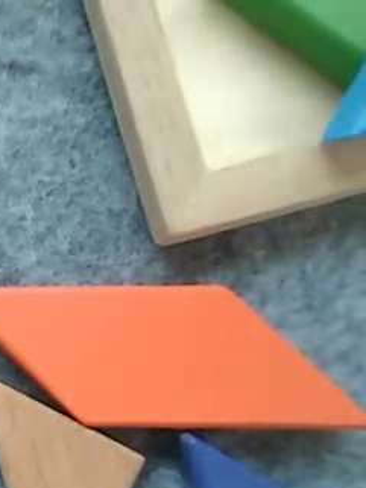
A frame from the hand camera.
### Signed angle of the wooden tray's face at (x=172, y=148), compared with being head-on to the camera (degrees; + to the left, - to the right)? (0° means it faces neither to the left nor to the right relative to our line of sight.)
-15

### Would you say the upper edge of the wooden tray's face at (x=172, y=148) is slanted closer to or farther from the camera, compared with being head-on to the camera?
Farther from the camera.

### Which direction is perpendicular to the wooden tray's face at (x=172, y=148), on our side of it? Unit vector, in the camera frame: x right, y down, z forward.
[0.27, -0.24, -0.93]

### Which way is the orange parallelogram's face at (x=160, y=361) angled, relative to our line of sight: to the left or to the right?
To the right.

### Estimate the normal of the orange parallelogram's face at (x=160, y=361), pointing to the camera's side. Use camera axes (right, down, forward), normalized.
[0.29, -0.25, -0.93]

